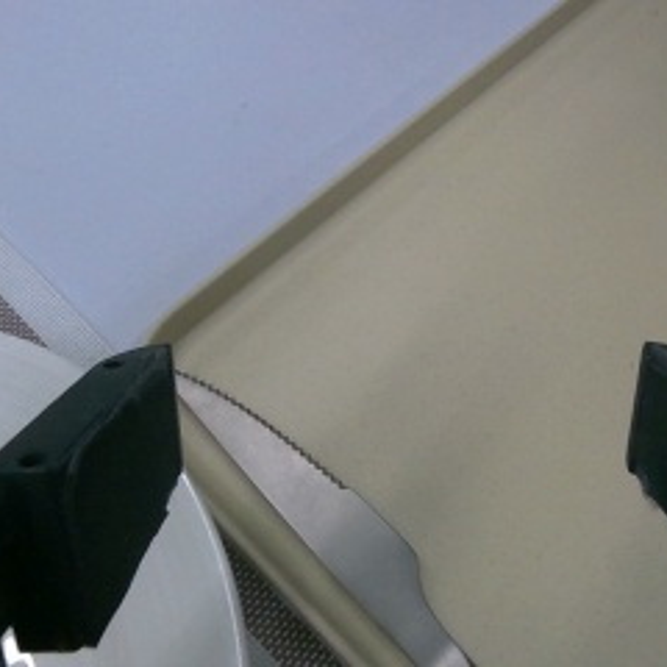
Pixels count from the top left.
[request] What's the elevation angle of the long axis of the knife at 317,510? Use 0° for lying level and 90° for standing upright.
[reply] 0°.
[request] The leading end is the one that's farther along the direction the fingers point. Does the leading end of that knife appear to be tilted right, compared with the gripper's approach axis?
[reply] No.
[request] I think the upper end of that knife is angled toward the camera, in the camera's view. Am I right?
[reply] No.
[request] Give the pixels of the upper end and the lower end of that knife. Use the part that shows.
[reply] 181,368 and 468,666
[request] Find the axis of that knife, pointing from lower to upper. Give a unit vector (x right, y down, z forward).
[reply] (-0.70, -0.63, 0.35)
